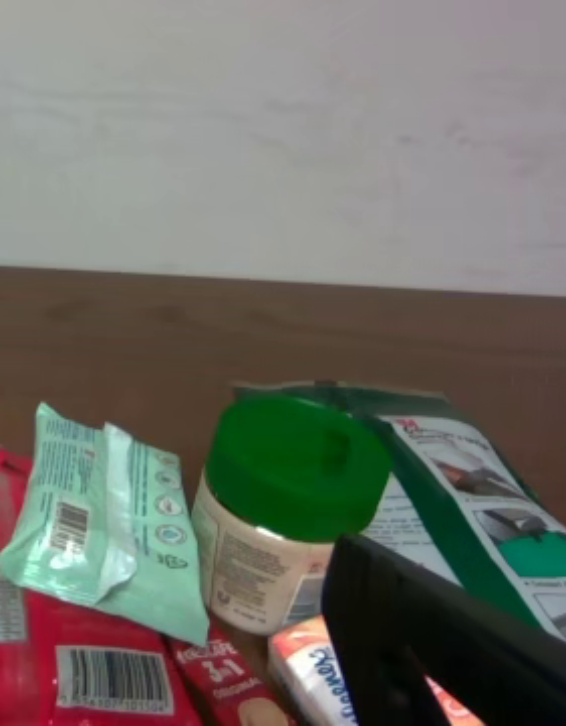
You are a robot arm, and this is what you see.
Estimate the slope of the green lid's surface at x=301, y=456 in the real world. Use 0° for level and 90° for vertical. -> 6°
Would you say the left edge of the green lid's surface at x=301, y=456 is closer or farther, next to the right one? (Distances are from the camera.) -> closer
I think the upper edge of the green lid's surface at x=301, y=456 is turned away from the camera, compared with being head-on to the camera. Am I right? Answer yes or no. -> yes
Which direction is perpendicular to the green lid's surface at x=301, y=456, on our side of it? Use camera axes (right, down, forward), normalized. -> (0.18, -0.81, -0.56)
